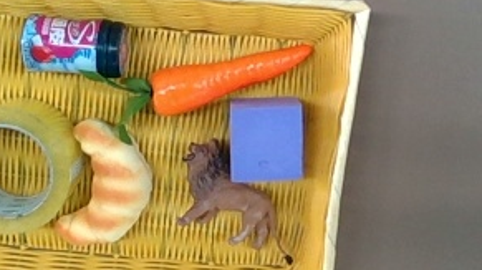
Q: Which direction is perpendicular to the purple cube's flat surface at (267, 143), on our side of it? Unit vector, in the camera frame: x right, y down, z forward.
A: (-0.04, 0.17, -0.98)
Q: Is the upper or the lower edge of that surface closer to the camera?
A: the upper edge
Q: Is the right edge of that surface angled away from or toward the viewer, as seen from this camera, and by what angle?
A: 0°
